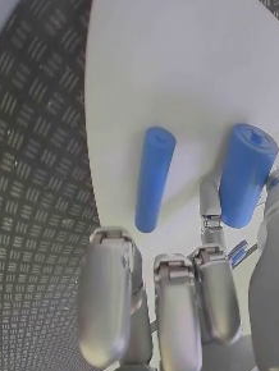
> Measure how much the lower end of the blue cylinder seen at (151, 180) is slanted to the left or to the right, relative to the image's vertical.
11 deg left
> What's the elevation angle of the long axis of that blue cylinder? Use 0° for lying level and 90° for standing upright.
1 deg
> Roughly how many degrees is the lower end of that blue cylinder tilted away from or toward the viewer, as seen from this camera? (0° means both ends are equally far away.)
38 deg away
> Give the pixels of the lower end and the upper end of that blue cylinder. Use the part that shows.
(143, 232) and (163, 128)
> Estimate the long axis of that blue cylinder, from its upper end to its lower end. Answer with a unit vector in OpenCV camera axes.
(-0.14, 0.78, 0.61)
